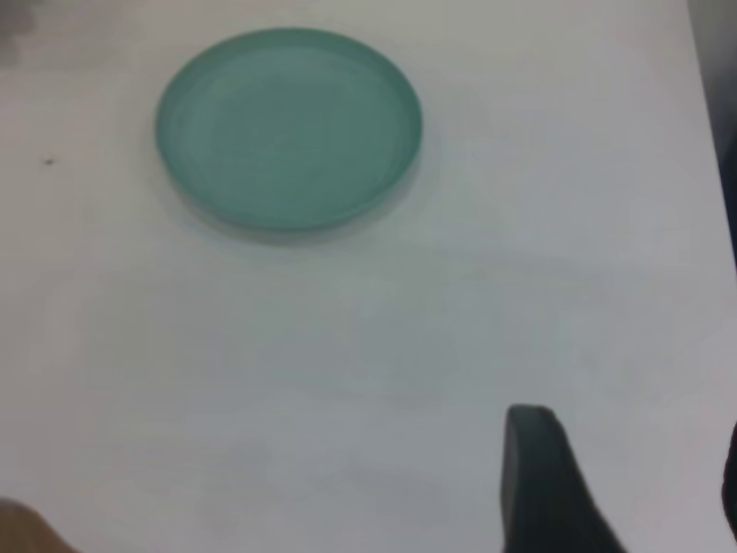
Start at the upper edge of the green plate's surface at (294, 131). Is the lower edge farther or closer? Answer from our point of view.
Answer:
Closer.
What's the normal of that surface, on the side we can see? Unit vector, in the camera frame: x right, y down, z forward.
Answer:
x=0.06, y=-0.51, z=-0.86
